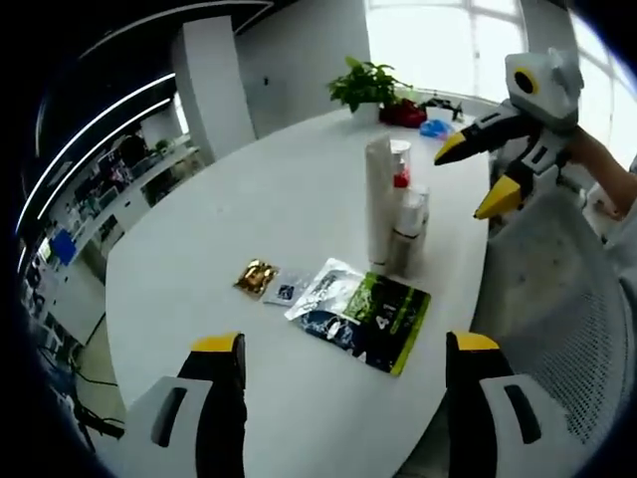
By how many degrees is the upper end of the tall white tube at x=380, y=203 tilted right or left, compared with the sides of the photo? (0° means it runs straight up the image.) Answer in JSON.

{"direction": "right", "degrees": 2}

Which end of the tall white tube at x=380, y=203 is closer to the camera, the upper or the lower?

The upper end

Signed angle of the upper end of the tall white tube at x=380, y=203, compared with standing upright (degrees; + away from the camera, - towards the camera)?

2

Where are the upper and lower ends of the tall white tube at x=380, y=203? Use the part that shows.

x=380, y=134 and x=376, y=272

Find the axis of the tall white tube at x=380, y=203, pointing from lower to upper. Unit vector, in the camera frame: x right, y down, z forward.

[-0.15, -0.75, -0.64]

